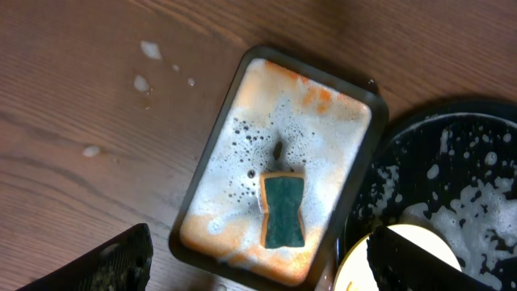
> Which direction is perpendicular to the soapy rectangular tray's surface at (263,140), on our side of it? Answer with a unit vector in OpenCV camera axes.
x=0.04, y=0.03, z=-1.00
